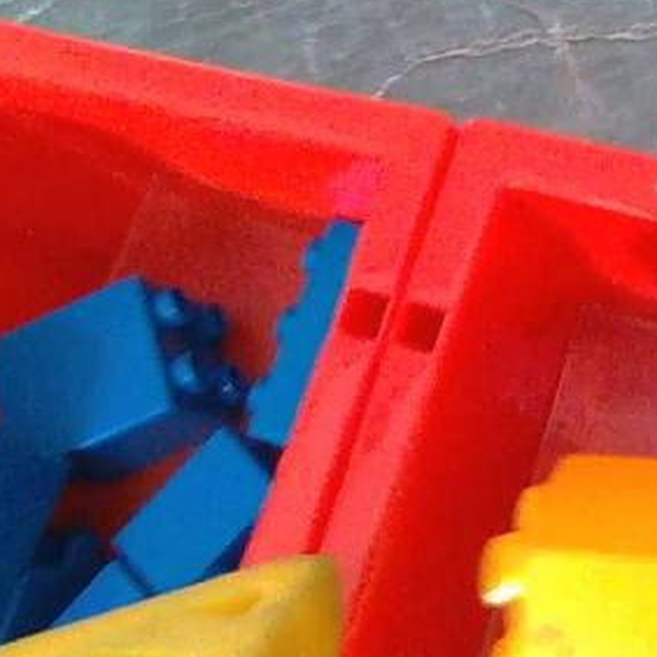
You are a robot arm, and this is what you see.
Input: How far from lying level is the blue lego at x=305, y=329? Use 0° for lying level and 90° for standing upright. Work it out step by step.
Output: Ends: upper x=348, y=221; lower x=260, y=441
Axis, lower to upper (right, down, forward): [0.35, -0.94, 0.05]
Up: [-0.40, -0.22, -0.89]
Result: 1 deg
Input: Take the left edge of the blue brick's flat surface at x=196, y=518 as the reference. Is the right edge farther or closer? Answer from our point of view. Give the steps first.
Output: Normal (right, down, forward): [-0.37, -0.16, -0.91]
Result: Closer
